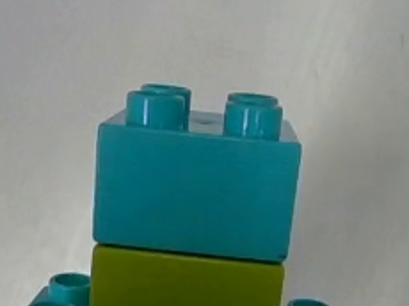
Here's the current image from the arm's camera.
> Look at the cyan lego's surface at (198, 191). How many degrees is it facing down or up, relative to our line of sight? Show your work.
Normal (right, down, forward): (-0.06, 0.05, -1.00)
Result: 6° down
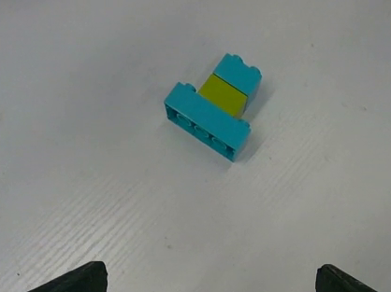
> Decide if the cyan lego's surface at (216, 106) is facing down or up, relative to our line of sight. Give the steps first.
Normal (right, down, forward): (0.00, -0.33, -0.94)
Result: up
